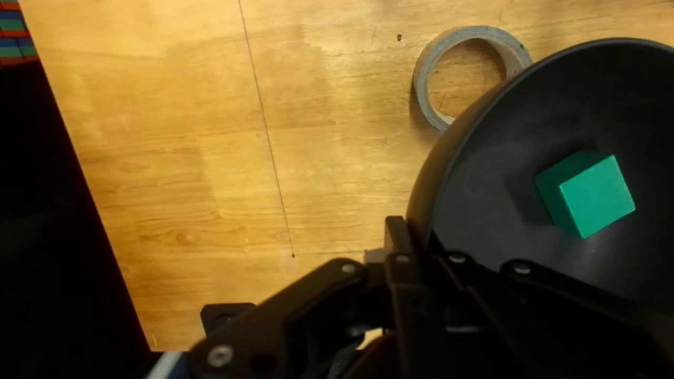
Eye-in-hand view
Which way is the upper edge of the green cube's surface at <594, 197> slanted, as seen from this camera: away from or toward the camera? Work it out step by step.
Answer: Normal (right, down, forward): [-0.12, 0.28, -0.95]
Result: Toward
